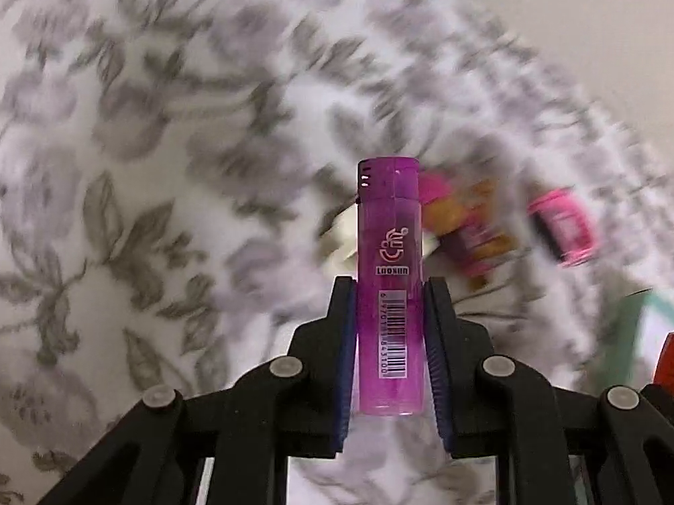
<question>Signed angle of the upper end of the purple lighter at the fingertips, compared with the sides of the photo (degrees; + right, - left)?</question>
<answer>-1</answer>
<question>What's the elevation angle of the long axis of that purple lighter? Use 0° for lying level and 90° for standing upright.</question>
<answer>11 degrees</answer>
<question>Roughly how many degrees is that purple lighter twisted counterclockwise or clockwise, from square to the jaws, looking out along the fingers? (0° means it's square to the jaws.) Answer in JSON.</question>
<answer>{"direction": "counterclockwise", "degrees": 1}</answer>
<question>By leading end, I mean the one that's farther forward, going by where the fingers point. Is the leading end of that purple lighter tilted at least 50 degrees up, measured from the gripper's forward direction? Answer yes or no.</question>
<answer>yes</answer>
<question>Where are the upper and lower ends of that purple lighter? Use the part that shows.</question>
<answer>(386, 157) and (391, 415)</answer>
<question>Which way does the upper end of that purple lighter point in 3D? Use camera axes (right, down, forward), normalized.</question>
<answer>x=0.00, y=-1.00, z=0.09</answer>
